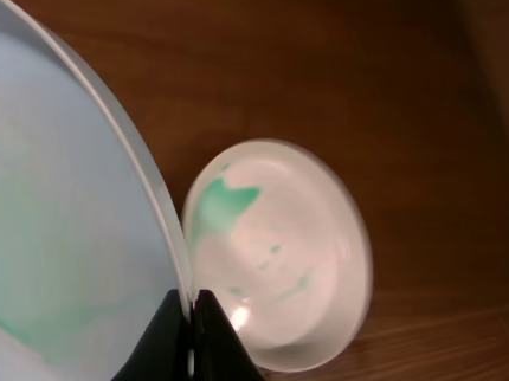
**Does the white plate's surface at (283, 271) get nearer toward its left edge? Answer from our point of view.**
yes

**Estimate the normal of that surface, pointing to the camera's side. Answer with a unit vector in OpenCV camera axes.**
x=0.55, y=-0.25, z=-0.80

